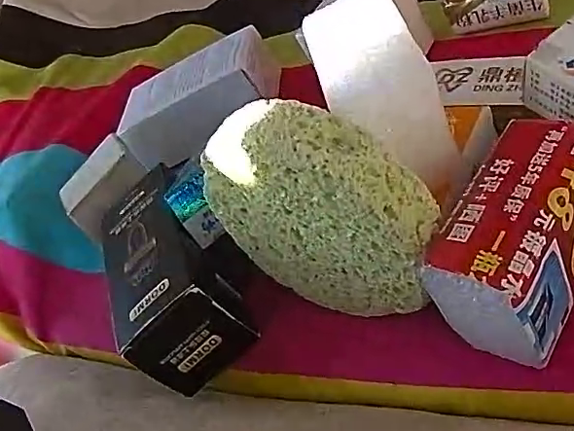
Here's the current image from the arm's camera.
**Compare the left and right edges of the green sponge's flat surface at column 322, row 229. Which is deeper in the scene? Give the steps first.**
Normal (right, down, forward): x=-0.55, y=0.71, z=-0.44
Result: left

